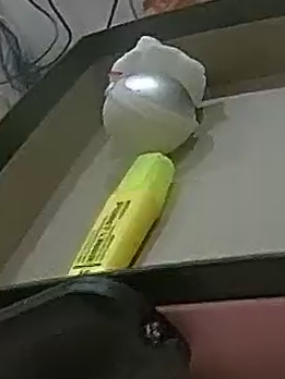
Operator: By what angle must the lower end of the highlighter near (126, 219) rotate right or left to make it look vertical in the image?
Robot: turn it 33 degrees right
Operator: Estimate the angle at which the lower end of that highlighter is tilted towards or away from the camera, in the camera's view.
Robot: 37 degrees towards
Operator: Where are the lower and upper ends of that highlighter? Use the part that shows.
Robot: (85, 283) and (168, 157)
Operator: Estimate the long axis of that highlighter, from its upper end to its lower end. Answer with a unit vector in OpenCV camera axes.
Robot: [-0.43, 0.65, -0.63]
